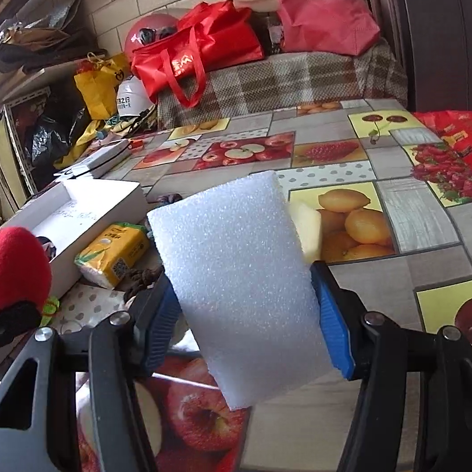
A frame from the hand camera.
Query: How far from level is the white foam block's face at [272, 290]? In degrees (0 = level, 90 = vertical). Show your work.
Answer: Normal (right, down, forward): [0.12, 0.02, -0.99]
Up: [-0.25, -0.76, -0.60]
Result: 57 deg.
